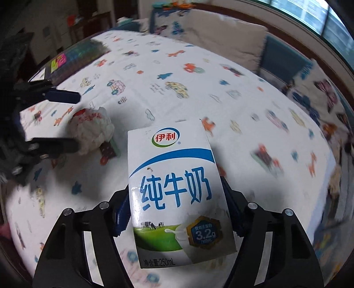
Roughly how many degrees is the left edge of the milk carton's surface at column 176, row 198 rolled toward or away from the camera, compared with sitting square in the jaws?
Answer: Away by 1 degree
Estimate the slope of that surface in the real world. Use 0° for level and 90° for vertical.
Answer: 5 degrees
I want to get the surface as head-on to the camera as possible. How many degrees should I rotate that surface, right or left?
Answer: Turn it right by 1 degree
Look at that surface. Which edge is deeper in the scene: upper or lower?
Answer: Upper
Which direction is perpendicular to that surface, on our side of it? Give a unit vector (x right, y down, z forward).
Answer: (-0.01, -0.55, -0.83)
